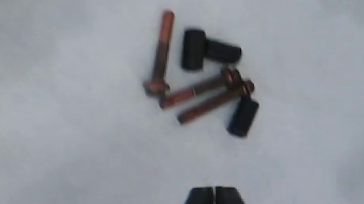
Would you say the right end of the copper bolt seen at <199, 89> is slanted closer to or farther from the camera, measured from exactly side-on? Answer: farther
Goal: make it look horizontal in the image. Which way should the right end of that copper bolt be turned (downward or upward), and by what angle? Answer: turn it down by 21 deg
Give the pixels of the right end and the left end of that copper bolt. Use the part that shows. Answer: <239, 73> and <160, 104>
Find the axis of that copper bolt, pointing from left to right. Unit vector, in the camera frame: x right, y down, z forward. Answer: (0.87, -0.35, 0.33)
